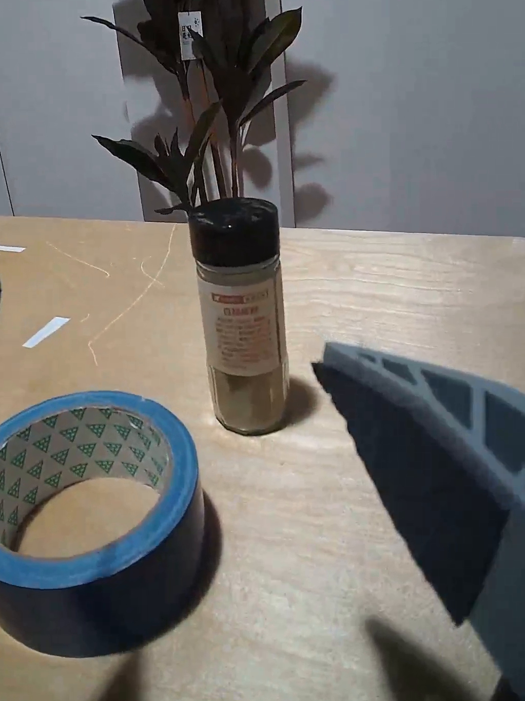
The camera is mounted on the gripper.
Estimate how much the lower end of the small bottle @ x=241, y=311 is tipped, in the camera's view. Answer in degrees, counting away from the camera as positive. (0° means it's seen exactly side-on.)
33

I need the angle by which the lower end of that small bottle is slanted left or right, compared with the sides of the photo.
Right by 5°

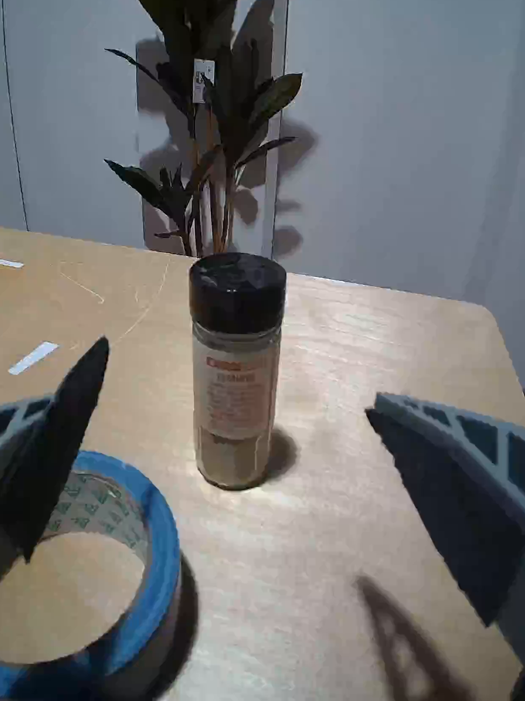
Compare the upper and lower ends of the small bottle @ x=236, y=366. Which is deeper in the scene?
Lower

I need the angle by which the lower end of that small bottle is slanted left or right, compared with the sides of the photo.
Left by 2°

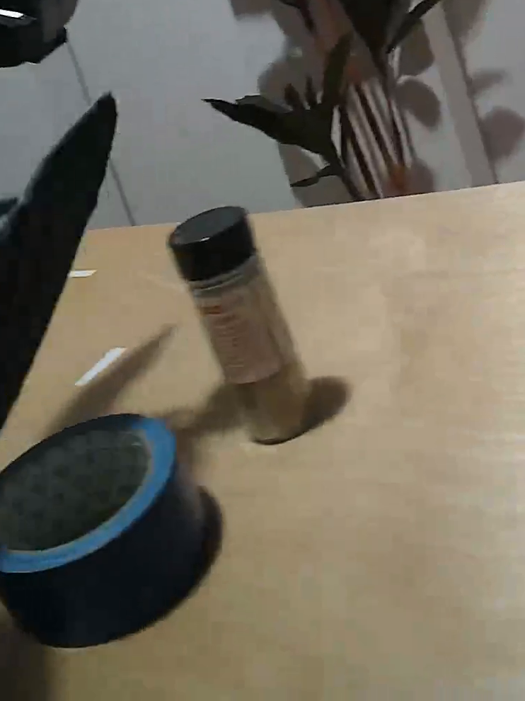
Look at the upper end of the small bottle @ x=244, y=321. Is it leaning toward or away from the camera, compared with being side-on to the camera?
Toward

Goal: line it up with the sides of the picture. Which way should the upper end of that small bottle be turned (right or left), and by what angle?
Turn it right by 21°

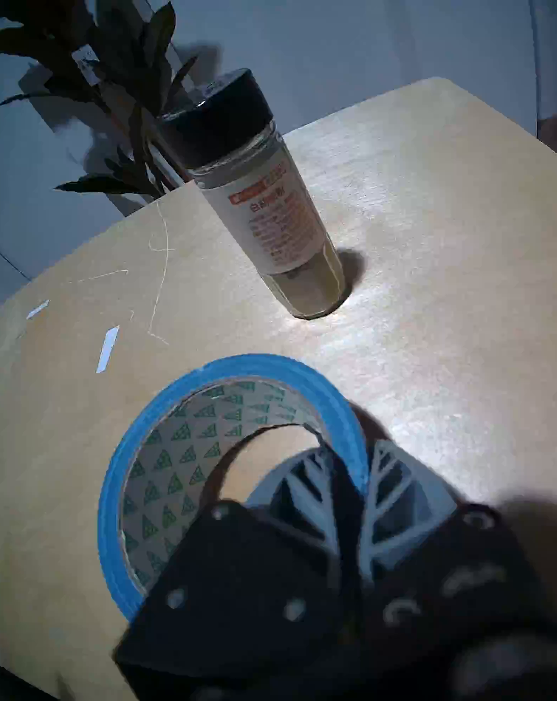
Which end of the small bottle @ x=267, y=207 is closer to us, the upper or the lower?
Upper

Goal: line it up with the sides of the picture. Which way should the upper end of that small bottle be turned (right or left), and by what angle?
Turn it right by 29°

